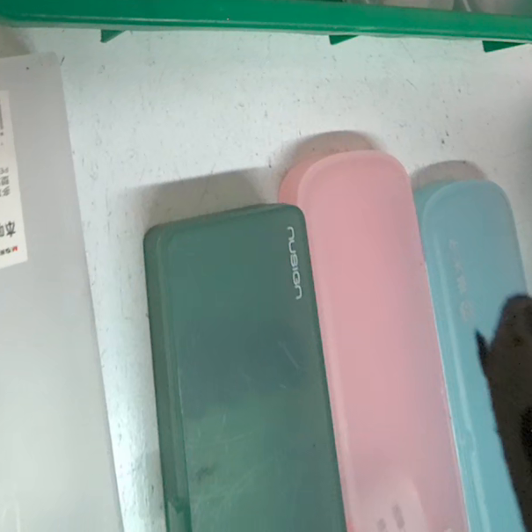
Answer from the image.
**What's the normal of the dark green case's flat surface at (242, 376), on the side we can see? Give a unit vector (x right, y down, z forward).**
x=0.56, y=0.12, z=-0.82

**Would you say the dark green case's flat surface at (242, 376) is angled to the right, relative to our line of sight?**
Yes.

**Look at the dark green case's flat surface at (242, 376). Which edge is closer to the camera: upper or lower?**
The upper edge.

